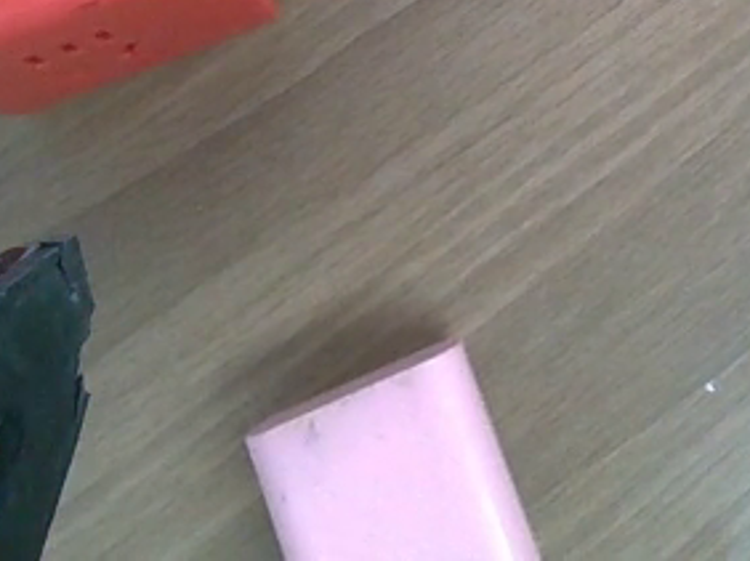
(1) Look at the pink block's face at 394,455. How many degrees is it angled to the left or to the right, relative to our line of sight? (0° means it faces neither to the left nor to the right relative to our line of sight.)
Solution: To the left by 4°.
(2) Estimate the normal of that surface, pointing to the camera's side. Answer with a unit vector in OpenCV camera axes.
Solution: [-0.10, 0.03, -0.99]
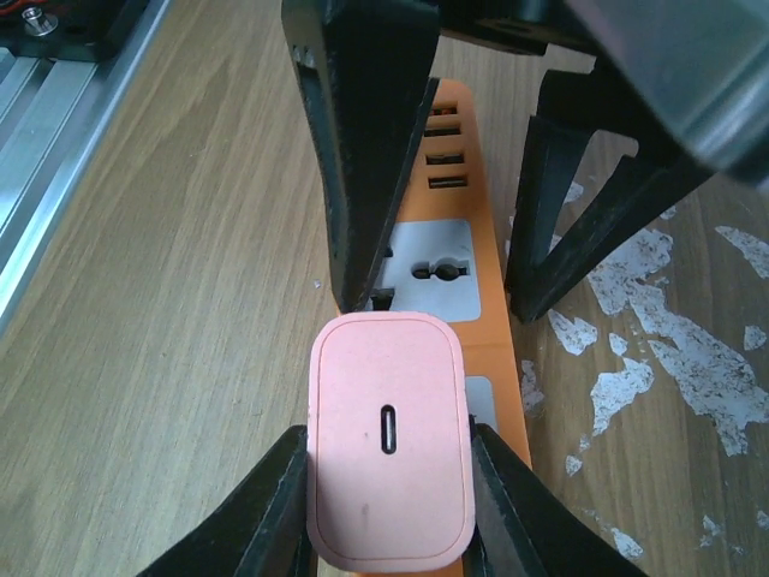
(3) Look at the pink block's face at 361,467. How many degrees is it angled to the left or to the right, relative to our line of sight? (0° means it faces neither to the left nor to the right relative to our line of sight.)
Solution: To the left by 2°.
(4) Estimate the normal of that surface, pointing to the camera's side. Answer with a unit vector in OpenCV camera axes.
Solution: [0.00, -0.37, -0.93]
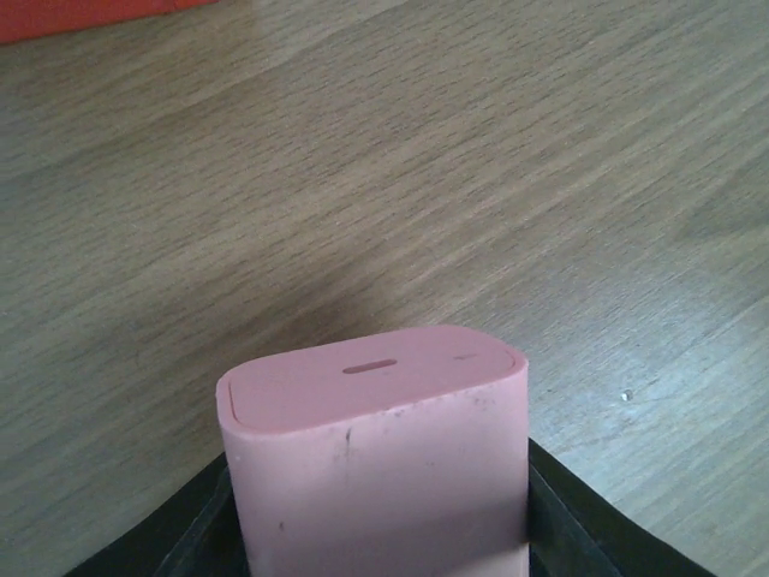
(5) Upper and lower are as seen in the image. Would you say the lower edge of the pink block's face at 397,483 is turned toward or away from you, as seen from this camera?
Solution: Away from me.
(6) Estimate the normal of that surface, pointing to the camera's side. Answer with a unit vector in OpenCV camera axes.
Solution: [0.26, 0.23, -0.94]
